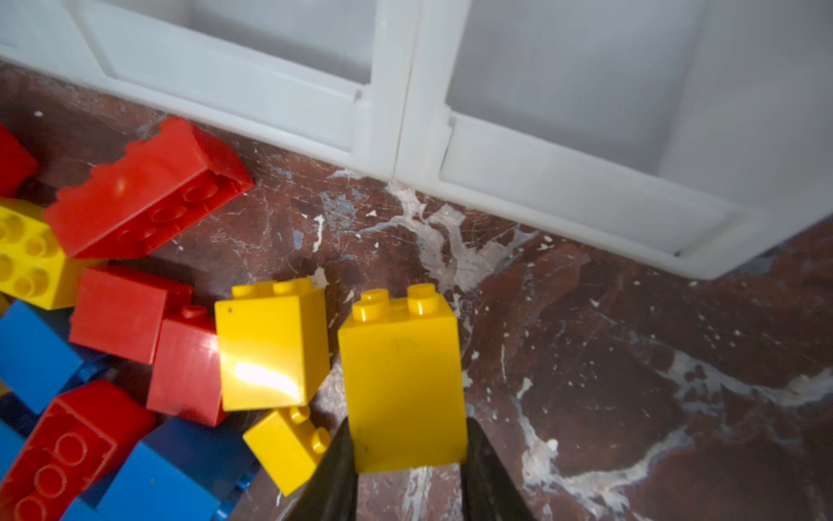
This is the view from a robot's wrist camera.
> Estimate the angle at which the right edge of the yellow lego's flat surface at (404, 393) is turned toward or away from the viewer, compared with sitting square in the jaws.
2 degrees toward the viewer
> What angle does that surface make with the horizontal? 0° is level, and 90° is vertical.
3 degrees
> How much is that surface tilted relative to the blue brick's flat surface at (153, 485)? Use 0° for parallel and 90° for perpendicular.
3 degrees
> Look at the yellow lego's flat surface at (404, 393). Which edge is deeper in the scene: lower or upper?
the lower edge
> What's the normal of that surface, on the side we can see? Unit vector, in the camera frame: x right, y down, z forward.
[0.01, 0.09, -1.00]
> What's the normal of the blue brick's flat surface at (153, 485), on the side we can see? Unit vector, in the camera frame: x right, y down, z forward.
[0.01, 0.03, -1.00]
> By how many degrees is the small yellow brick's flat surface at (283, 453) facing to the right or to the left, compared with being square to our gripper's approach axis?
2 degrees to the left
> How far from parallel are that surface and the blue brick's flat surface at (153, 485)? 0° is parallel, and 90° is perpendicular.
1 degree
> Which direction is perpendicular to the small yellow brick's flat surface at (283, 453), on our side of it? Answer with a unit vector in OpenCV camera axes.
[0.01, 0.04, -1.00]
